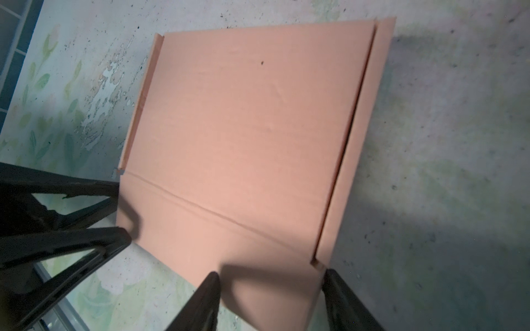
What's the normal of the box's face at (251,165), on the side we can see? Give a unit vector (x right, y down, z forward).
(-0.42, -0.15, -0.90)
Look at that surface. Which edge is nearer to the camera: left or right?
Right.
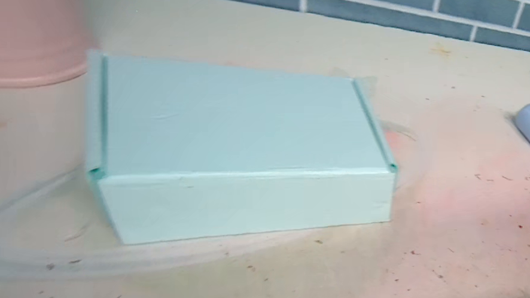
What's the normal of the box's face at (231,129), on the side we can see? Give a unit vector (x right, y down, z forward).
(-0.01, -0.78, -0.63)
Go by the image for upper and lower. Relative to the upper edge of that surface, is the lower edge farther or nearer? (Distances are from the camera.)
Nearer.
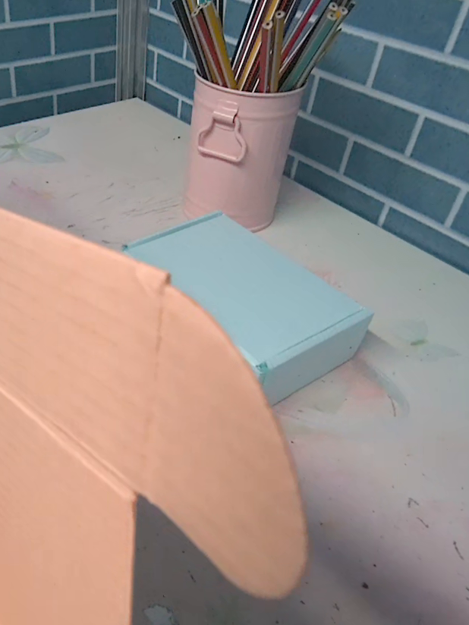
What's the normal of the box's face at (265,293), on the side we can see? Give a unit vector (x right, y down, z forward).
(0.18, -0.79, -0.59)
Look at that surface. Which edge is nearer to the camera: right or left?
Left.
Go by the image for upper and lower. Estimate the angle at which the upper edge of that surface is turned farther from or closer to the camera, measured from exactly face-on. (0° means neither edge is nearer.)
56° farther.
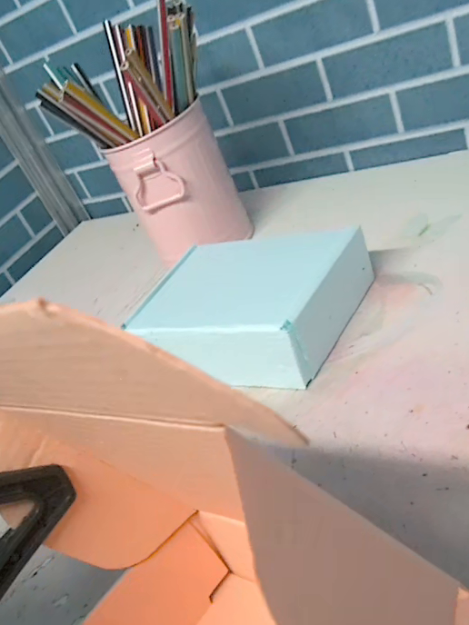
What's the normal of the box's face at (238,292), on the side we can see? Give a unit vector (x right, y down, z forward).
(-0.40, -0.80, -0.45)
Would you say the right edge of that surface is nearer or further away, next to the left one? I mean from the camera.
Nearer.
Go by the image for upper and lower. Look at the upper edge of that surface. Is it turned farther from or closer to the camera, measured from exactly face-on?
Farther.
